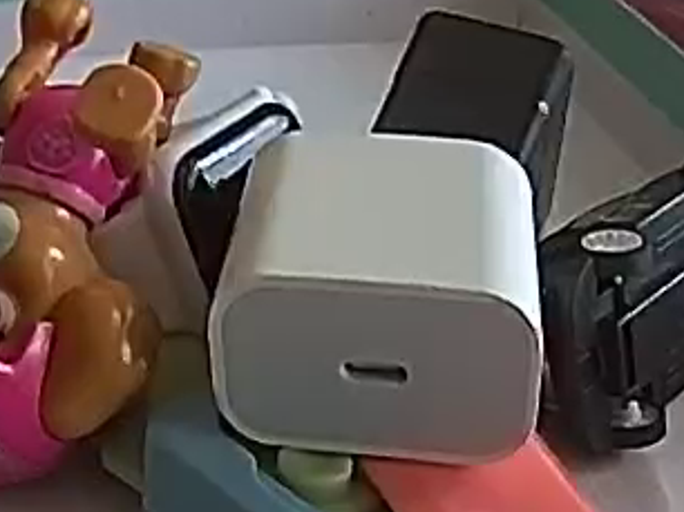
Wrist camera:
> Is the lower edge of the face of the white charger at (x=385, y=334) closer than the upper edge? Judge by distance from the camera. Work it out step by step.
Normal (right, down, forward): x=-0.07, y=0.48, z=-0.87
Result: No.
